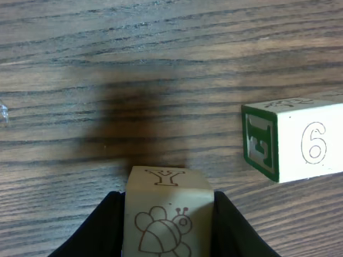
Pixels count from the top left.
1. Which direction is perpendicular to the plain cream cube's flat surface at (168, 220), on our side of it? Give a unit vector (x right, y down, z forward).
(0.09, -0.01, -1.00)
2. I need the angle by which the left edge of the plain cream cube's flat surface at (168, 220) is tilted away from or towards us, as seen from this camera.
towards by 5 degrees
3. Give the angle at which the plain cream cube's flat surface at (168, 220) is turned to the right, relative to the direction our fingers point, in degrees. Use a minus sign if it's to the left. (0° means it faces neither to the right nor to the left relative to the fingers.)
3
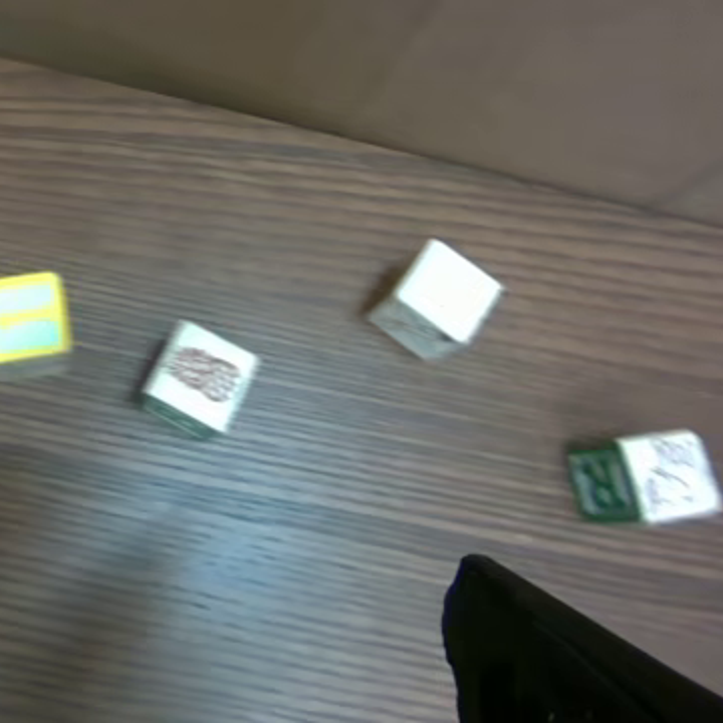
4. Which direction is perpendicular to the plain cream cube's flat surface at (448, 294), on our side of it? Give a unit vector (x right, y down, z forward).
(0.36, -0.21, -0.91)
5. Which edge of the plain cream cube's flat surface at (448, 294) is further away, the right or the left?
right
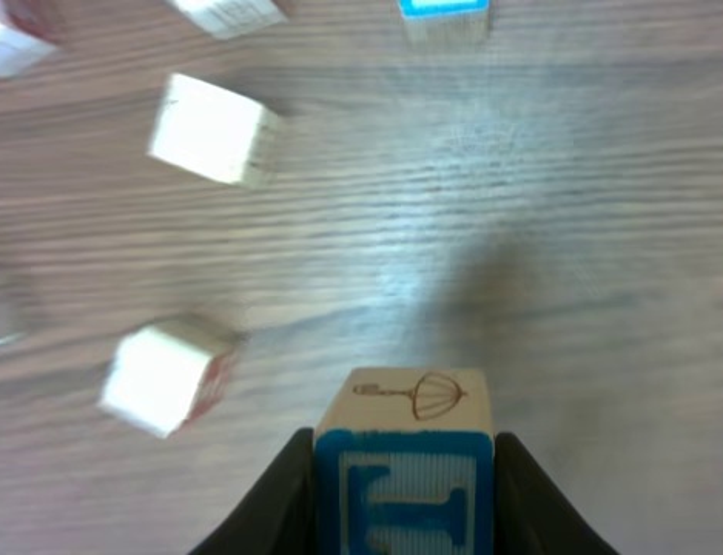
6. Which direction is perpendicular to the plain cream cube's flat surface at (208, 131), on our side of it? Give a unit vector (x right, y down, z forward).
(-0.24, 0.10, -0.97)
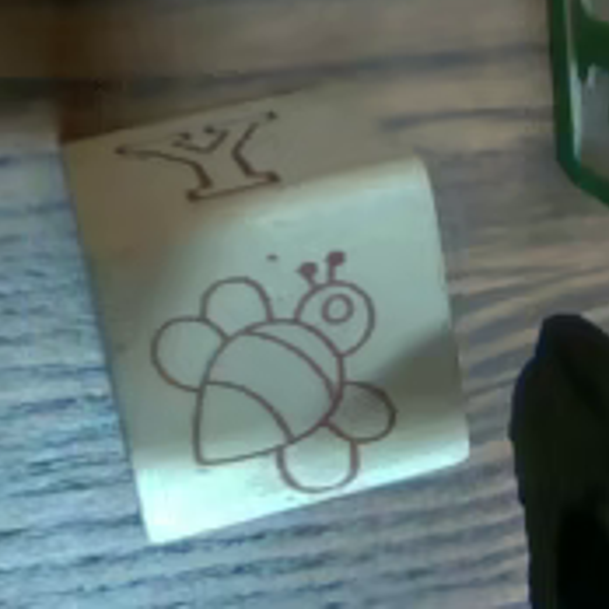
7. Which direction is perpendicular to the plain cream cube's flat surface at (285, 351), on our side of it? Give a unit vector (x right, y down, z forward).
(0.26, 0.39, -0.88)
